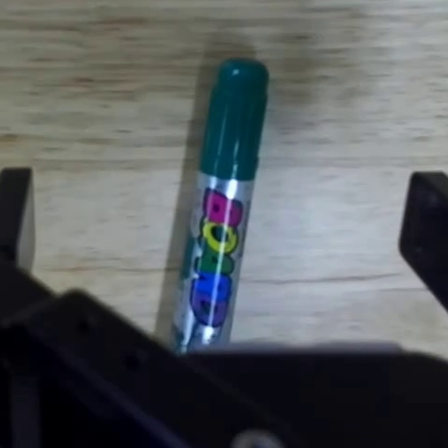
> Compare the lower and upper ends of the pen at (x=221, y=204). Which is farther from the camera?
the lower end
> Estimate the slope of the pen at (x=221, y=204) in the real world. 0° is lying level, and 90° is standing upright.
4°
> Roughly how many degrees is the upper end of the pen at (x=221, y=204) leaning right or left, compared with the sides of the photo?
right by 10°
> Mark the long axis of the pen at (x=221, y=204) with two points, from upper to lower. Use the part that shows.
(x=247, y=59) and (x=194, y=355)
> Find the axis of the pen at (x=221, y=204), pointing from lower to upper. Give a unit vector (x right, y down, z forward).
x=0.18, y=-0.93, z=-0.31
